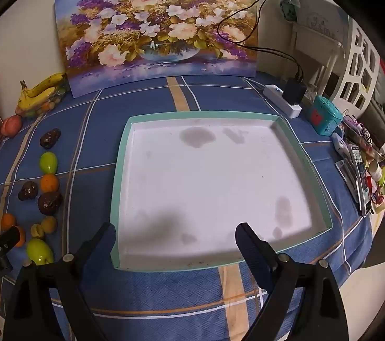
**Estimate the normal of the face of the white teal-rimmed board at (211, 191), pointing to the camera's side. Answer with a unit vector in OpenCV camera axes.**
[0.07, -0.55, -0.83]

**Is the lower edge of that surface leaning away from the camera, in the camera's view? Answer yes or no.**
no

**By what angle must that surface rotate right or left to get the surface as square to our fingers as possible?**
turn it 3° right

